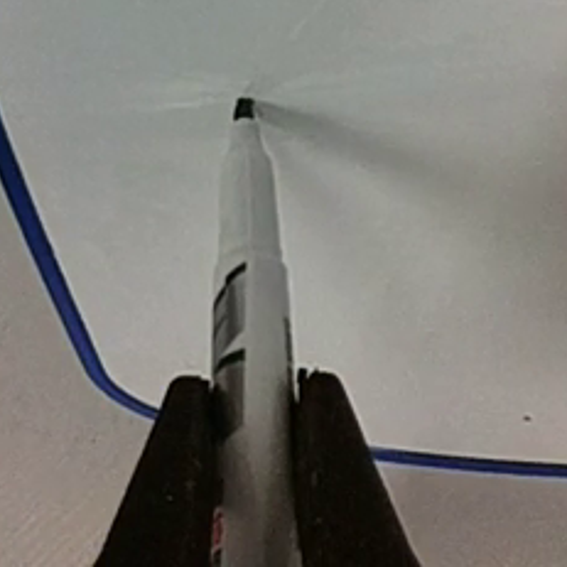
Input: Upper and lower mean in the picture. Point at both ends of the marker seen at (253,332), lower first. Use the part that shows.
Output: (258,566) and (249,99)
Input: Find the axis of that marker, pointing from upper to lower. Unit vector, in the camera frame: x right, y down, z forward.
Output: [0.04, 0.70, -0.71]
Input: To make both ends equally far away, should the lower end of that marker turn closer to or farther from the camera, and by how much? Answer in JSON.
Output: {"turn": "farther", "degrees": 46}
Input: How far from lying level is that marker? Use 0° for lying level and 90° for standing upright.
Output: 23°
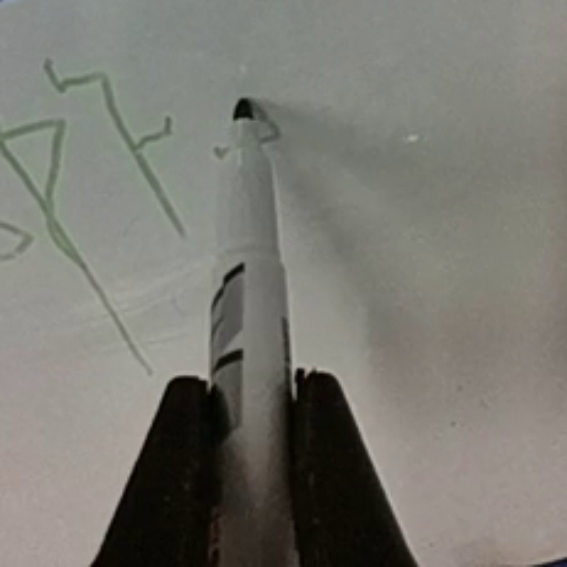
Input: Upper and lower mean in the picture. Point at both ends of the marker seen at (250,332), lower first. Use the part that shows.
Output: (255,566) and (246,99)
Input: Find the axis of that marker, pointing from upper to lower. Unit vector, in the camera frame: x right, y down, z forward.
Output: [0.05, 0.61, -0.79]
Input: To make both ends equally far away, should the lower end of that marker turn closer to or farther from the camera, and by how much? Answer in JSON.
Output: {"turn": "farther", "degrees": 54}
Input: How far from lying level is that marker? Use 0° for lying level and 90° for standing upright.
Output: 19°
